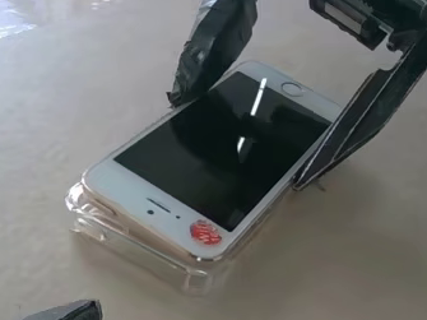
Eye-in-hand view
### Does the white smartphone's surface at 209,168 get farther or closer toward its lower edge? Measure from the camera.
Closer

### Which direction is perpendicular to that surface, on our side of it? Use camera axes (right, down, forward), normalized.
x=0.19, y=-0.74, z=-0.64

